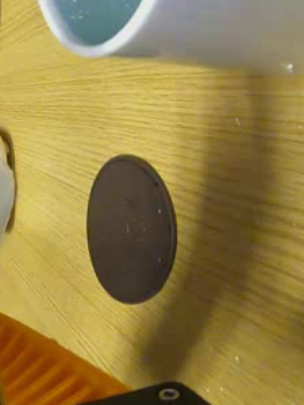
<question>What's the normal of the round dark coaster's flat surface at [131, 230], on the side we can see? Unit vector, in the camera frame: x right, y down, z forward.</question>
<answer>(-0.77, 0.16, -0.62)</answer>
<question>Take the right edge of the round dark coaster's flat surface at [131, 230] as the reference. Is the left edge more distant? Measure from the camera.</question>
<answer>Yes</answer>
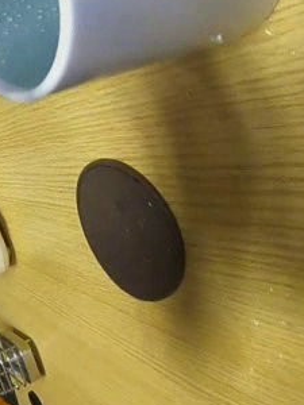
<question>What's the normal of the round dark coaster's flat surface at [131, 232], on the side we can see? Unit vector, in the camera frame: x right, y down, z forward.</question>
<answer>(-0.62, 0.46, -0.63)</answer>
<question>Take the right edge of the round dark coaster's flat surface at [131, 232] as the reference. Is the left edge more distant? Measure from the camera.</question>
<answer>Yes</answer>
